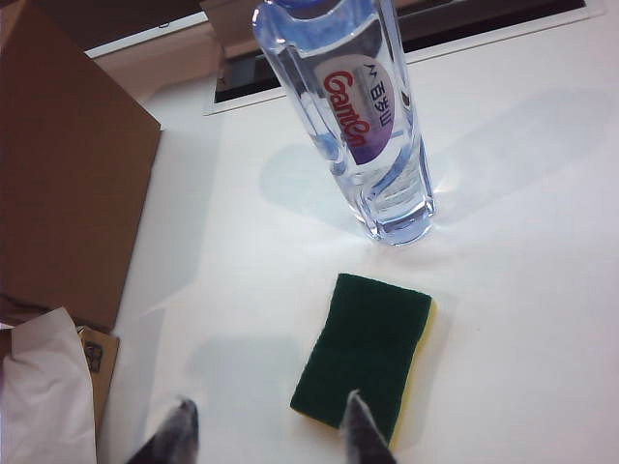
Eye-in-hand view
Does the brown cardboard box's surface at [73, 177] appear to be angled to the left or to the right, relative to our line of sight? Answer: To the right.
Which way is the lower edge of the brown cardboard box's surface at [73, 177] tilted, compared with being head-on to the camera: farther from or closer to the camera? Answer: Closer to the camera.
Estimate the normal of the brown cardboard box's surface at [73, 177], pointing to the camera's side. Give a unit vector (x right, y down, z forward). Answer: [0.94, -0.11, -0.33]
